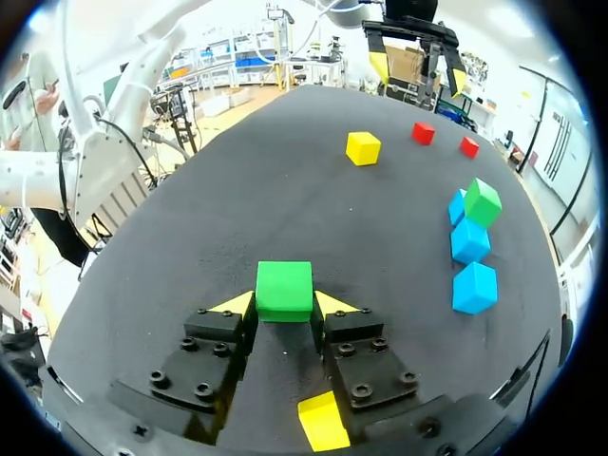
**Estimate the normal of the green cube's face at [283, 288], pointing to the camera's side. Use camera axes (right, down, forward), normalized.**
(0.05, -0.64, -0.77)

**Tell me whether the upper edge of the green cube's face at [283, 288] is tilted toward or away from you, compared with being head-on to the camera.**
away

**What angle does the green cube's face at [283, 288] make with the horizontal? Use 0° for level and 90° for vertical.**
2 deg

